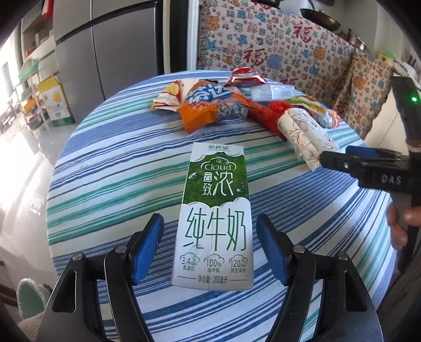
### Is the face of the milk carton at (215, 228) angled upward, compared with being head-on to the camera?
yes

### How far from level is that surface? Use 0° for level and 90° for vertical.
6°

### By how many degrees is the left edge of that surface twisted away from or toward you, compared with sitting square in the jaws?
1° away

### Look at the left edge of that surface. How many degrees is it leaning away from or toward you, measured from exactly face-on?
2° toward

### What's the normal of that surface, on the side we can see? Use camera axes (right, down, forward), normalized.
(0.00, -0.57, -0.82)

